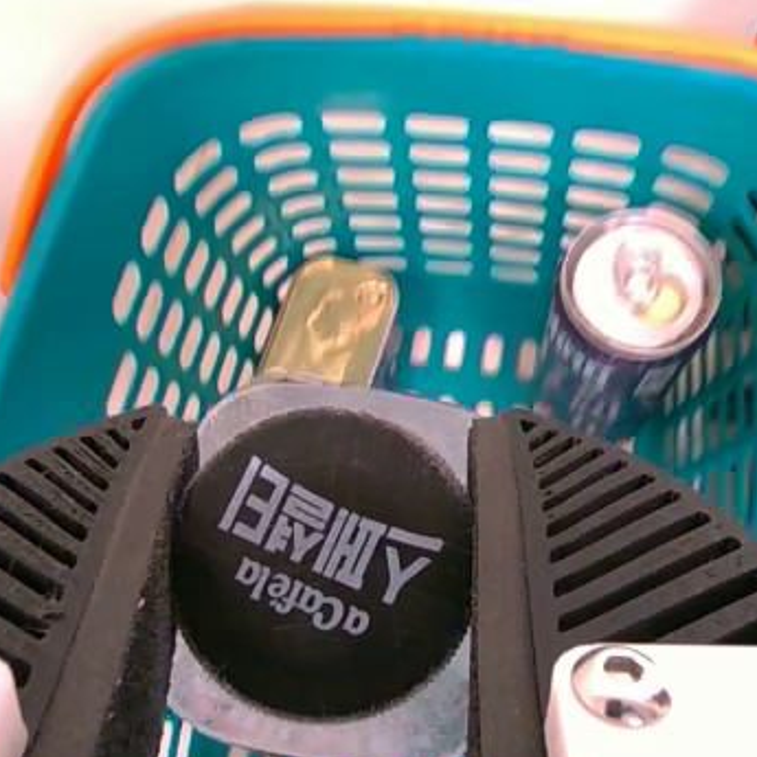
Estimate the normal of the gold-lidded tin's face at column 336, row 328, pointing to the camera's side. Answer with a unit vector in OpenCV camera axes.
(-0.15, -0.32, -0.94)
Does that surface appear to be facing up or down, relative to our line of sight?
Up.
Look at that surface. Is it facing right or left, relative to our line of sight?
Left.
